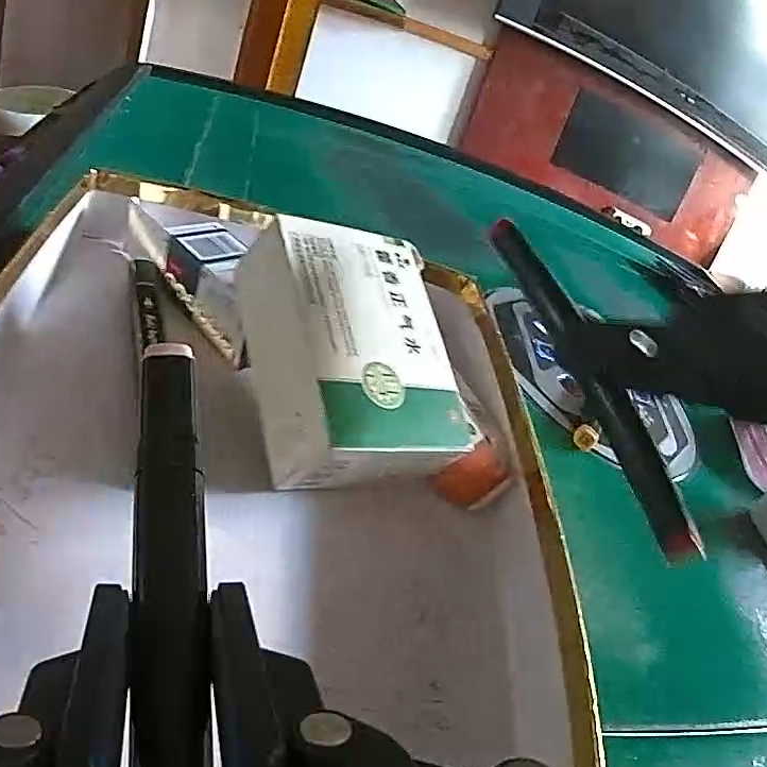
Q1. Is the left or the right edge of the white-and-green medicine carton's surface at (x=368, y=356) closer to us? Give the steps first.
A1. Normal (right, down, forward): (0.56, -0.44, -0.70)
Result: left

